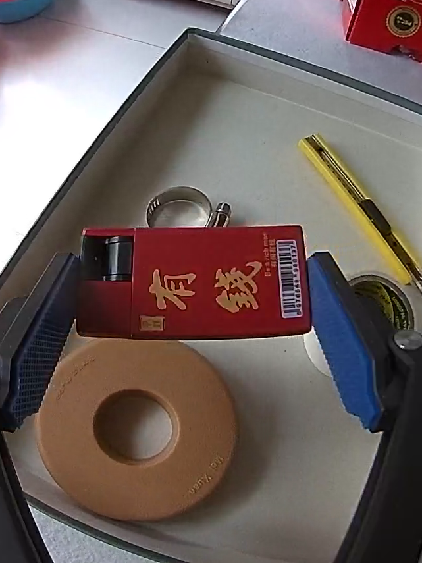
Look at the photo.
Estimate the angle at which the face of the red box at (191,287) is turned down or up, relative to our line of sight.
Up by 13°.
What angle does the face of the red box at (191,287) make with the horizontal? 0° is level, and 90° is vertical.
11°.
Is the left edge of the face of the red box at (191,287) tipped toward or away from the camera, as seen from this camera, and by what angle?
Toward by 1°.
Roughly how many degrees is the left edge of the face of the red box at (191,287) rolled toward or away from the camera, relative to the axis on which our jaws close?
0°.
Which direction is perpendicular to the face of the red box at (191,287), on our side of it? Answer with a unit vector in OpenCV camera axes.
[0.05, -0.23, -0.97]
